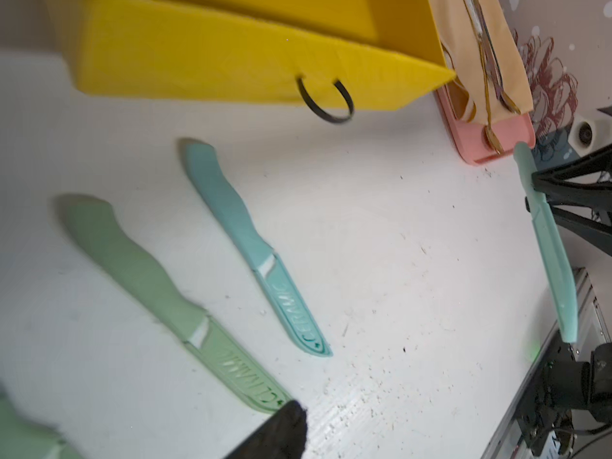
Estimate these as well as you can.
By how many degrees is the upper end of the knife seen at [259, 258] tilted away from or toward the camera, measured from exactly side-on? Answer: 2 deg toward
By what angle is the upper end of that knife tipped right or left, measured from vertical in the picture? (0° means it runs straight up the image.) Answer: 32 deg left
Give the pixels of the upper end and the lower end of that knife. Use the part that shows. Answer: [185, 140] and [323, 361]
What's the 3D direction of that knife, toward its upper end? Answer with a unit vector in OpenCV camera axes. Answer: x=-0.49, y=-0.87, z=-0.02
